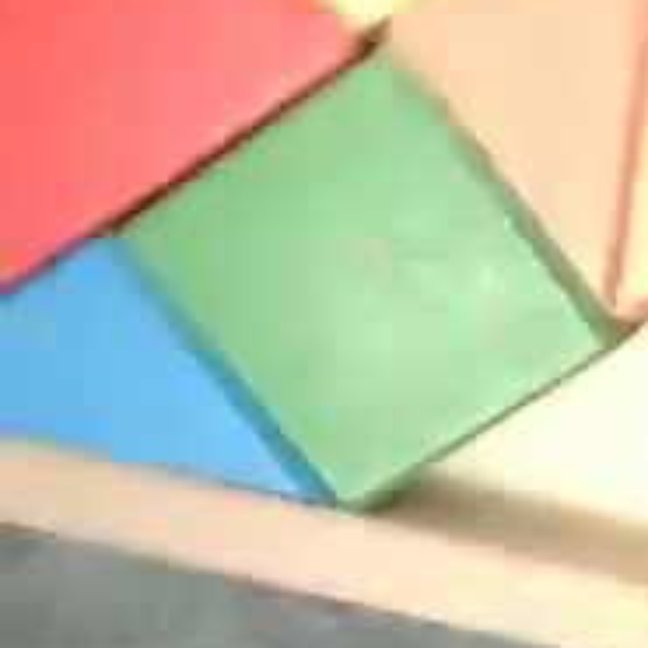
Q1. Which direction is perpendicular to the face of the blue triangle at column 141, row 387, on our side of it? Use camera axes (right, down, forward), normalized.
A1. x=-0.48, y=0.31, z=-0.82

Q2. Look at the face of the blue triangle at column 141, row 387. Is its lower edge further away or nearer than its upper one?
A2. Further away.

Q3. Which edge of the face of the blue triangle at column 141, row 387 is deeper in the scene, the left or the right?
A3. Left.

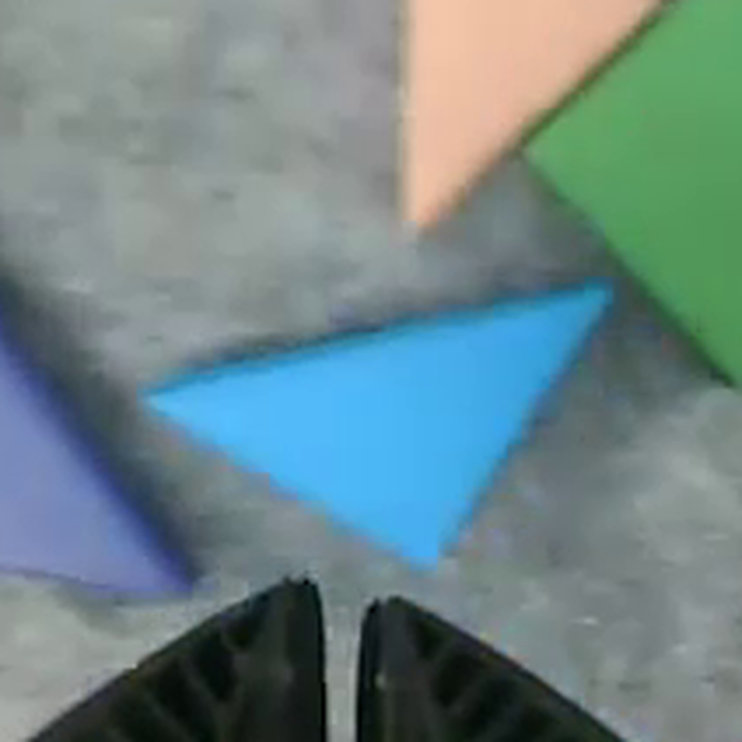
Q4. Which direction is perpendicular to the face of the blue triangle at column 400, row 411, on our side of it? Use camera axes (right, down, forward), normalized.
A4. x=0.02, y=0.16, z=-0.99

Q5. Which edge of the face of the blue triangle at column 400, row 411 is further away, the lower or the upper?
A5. Lower.

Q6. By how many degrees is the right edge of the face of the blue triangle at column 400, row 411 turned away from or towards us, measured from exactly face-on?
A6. 2° away.

